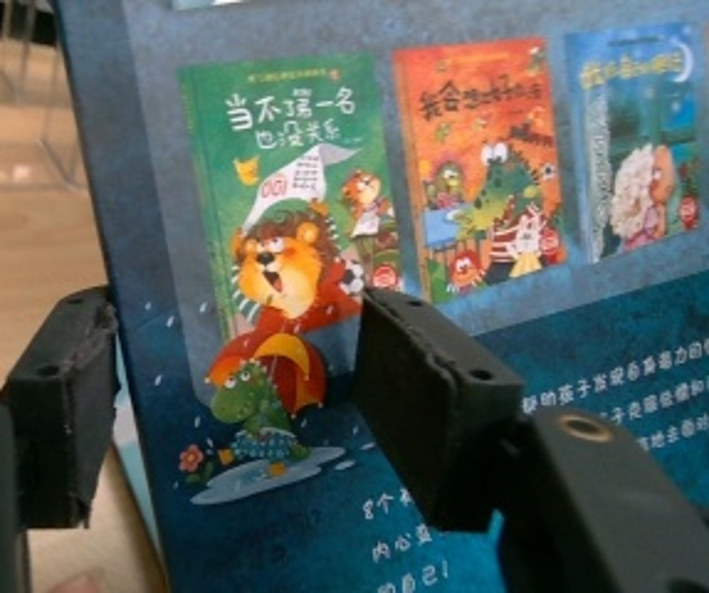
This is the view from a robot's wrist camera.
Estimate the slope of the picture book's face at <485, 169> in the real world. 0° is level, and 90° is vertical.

48 deg

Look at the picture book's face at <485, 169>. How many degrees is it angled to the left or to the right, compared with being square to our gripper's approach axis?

Right by 14 deg

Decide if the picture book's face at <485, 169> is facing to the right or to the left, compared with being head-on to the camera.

Right

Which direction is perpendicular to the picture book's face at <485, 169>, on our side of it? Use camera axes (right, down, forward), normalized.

x=0.51, y=0.02, z=-0.86

